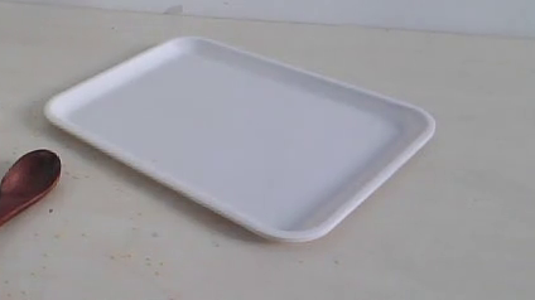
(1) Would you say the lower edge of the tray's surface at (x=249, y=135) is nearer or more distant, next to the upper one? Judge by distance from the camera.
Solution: Nearer.
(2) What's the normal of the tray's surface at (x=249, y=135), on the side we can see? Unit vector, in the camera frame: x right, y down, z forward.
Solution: [0.06, -0.83, -0.56]
